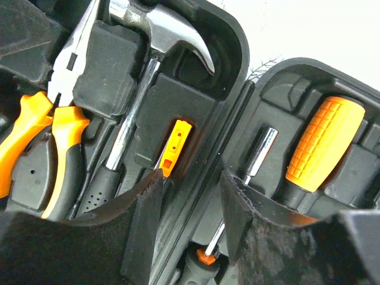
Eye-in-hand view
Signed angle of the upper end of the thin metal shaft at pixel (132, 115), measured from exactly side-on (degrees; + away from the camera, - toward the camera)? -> -12
